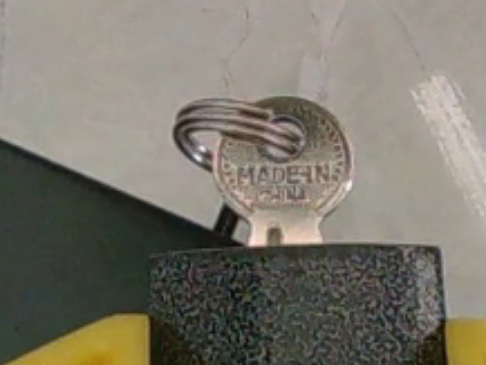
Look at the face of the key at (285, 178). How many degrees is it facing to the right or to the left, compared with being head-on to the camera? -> left by 5 degrees
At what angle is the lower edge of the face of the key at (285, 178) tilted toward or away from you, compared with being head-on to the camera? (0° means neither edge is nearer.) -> toward by 20 degrees
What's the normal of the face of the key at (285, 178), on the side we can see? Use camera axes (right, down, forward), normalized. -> (-0.12, -0.34, -0.93)
